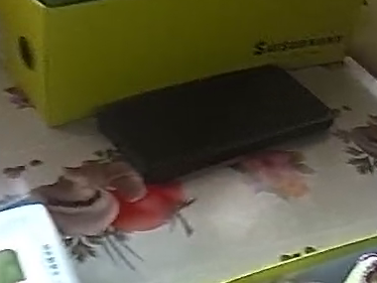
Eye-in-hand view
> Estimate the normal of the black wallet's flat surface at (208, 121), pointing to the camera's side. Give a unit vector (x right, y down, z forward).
[0.12, -0.74, -0.66]
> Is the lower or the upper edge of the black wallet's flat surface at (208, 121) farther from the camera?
upper
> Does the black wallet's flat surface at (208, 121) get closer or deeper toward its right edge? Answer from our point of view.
deeper
